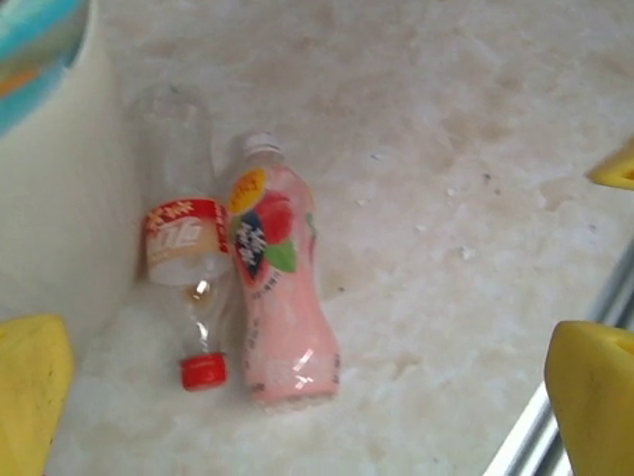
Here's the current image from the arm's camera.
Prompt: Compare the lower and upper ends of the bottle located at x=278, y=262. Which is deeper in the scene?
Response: the upper end

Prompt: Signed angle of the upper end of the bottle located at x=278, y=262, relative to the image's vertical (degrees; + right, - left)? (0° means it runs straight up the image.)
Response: -7

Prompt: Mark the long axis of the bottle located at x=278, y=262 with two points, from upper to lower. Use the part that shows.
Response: x=263, y=133 and x=294, y=402

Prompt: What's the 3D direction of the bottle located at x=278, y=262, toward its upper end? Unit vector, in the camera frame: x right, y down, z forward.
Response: x=-0.14, y=-0.92, z=0.37

